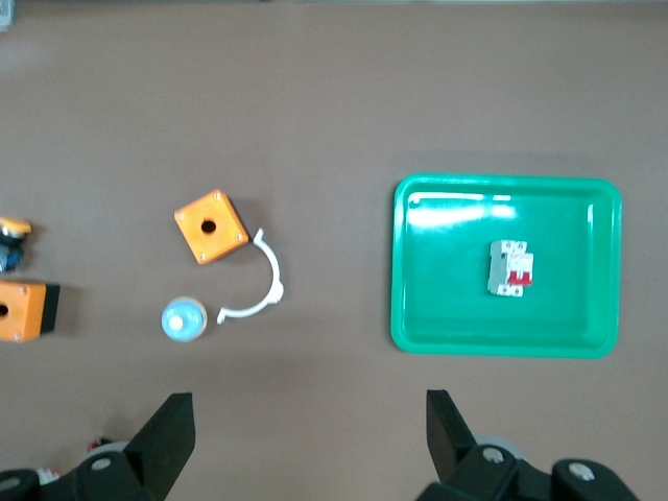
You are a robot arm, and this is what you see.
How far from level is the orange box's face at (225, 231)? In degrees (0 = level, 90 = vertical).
1°

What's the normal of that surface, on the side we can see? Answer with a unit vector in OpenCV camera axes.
[-0.02, 0.01, -1.00]

